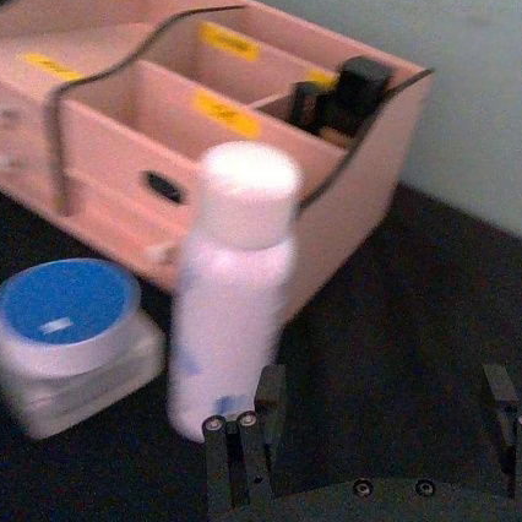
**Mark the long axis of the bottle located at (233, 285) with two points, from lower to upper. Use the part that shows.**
(201, 441) and (262, 143)

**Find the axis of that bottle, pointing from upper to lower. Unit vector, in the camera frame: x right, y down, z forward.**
x=-0.18, y=0.79, z=0.59

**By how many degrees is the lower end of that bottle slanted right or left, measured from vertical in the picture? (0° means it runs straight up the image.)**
Left by 12°.

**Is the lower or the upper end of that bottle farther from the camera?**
Lower.

